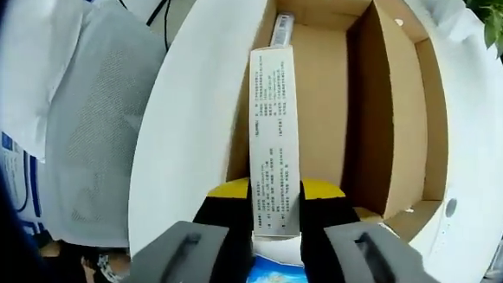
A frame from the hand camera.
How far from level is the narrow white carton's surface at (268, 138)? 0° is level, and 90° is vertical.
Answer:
4°.
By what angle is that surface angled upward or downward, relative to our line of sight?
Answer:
Upward by 4°.
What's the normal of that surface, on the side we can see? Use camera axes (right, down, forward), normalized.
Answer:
x=-0.19, y=-0.05, z=-0.98
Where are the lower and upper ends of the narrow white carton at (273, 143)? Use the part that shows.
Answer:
(278, 237) and (270, 47)
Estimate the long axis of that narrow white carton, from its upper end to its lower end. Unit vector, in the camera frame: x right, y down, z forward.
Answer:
x=0.02, y=1.00, z=-0.05
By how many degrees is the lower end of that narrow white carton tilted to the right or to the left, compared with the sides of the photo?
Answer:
To the right by 2°.
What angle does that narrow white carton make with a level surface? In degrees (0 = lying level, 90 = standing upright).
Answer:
4°.
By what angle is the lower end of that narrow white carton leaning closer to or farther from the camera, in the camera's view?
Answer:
Closer to the camera by 3°.
